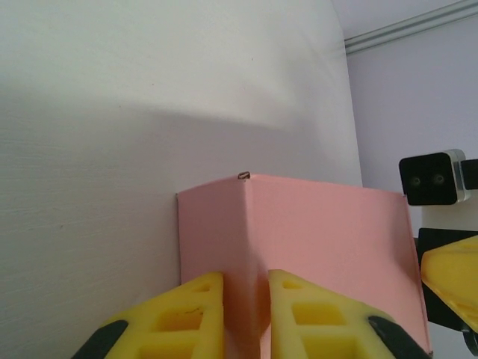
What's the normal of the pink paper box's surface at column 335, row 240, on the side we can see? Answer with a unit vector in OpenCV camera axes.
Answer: [0.69, -0.16, -0.70]
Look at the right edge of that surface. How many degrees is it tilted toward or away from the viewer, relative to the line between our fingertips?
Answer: 44 deg away
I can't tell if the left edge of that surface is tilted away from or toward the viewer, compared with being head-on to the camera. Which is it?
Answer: Toward
